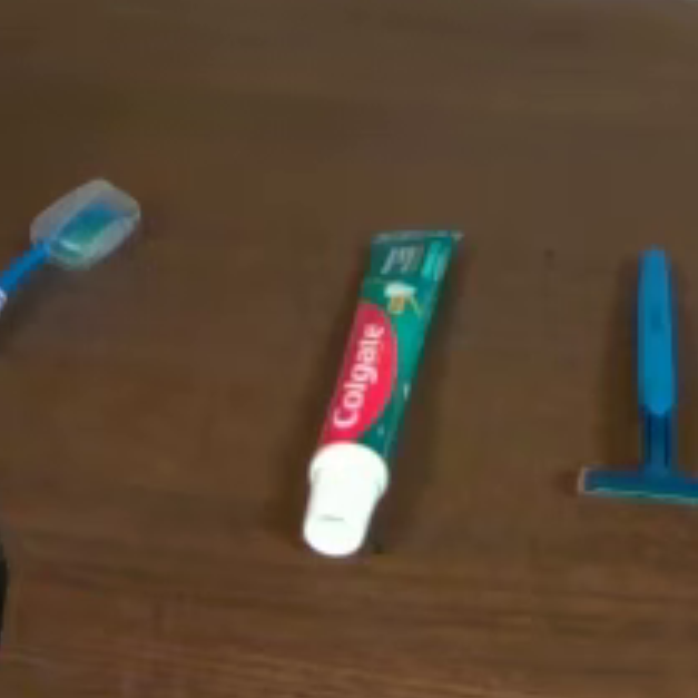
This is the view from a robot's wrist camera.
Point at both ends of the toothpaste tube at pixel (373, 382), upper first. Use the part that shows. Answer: (418, 222) and (326, 554)
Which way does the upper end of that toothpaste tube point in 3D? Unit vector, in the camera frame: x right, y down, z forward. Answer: [0.19, -0.63, 0.75]
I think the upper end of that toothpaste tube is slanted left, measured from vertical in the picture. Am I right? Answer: nope
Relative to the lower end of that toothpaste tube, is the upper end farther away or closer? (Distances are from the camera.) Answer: farther away
